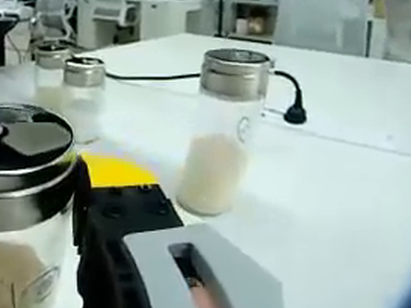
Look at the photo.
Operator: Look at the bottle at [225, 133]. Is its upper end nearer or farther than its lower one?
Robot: Nearer
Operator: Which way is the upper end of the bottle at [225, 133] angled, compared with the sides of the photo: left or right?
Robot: Right
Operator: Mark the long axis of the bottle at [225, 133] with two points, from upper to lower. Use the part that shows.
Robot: [240, 49] and [199, 213]
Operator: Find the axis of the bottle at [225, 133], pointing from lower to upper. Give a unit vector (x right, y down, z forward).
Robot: [0.19, -0.87, -0.46]
